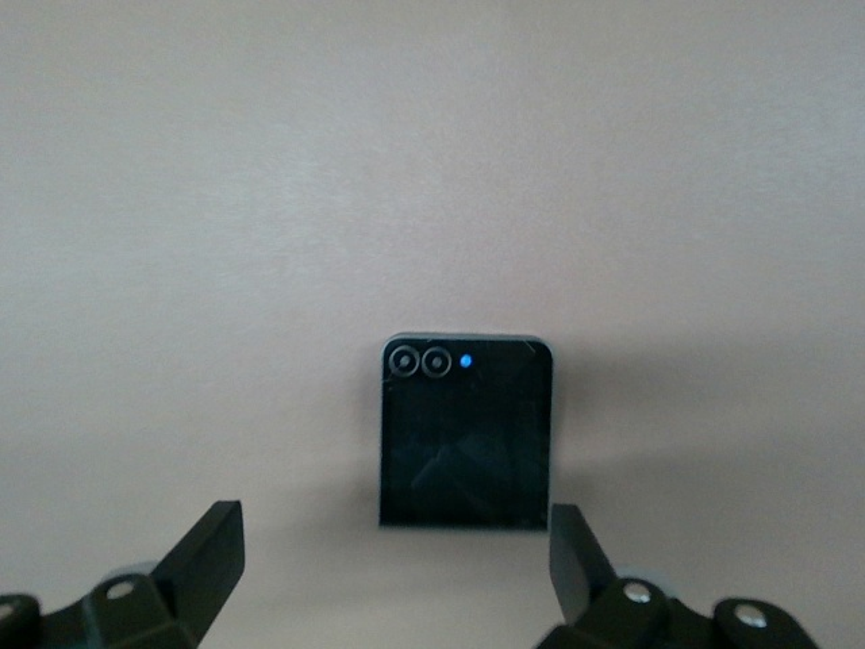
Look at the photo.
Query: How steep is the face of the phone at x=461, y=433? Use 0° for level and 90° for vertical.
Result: 2 degrees.
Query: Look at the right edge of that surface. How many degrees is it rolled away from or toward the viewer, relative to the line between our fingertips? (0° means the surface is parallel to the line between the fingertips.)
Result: Toward by 1 degree.
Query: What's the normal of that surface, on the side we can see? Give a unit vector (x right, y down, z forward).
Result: x=-0.02, y=0.07, z=-1.00
